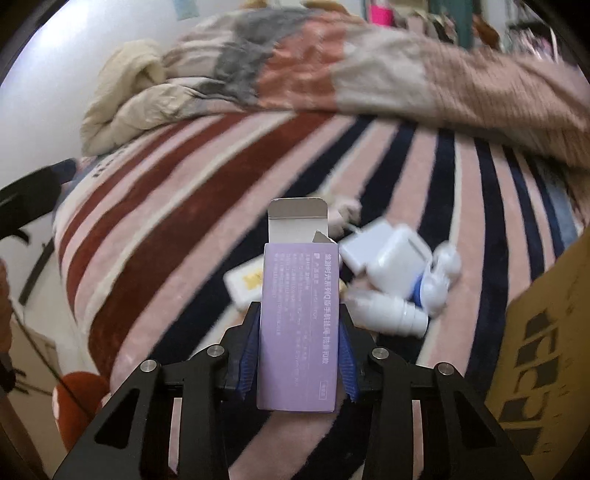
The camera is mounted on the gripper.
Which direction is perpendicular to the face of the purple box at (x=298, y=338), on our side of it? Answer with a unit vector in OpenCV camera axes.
x=-0.05, y=-0.30, z=-0.95
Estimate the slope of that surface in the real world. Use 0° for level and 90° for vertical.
20 deg
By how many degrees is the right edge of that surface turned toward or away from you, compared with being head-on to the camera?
2 deg toward
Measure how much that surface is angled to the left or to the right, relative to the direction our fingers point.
4 deg left
